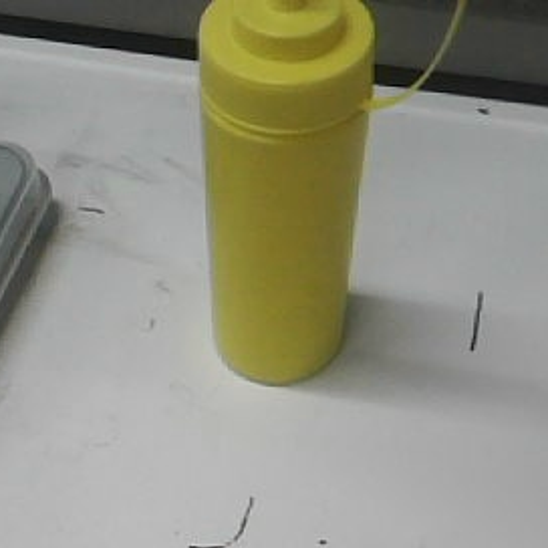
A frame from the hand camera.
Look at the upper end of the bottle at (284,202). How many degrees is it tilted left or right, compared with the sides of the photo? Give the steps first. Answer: Ends: upper (290,0); lower (279,383)
Result: right by 2°
